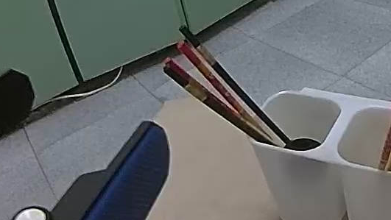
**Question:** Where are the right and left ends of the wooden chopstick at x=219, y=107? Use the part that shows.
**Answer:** x=276, y=148 and x=164, y=63

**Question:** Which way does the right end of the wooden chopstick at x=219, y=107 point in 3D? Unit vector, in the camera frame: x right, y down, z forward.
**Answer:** x=0.69, y=0.51, z=0.51

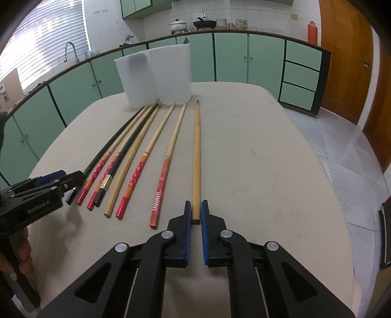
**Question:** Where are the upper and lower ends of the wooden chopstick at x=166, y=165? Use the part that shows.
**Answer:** x=185, y=102 and x=151, y=228

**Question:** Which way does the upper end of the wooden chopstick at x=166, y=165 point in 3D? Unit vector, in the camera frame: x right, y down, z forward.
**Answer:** x=0.06, y=-0.69, z=0.72

